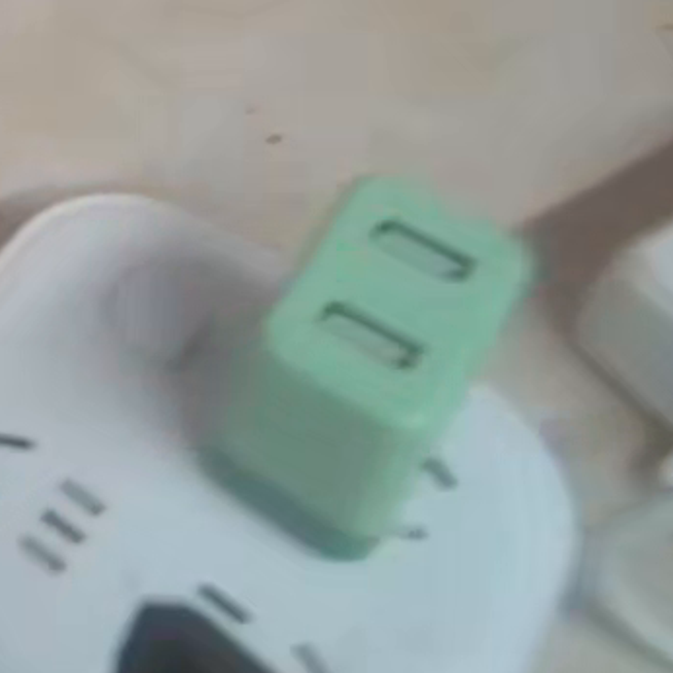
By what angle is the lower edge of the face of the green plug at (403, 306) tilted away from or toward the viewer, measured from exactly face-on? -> 34 degrees toward the viewer
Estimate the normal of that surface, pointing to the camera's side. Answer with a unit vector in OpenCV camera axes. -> x=0.18, y=-0.53, z=-0.83
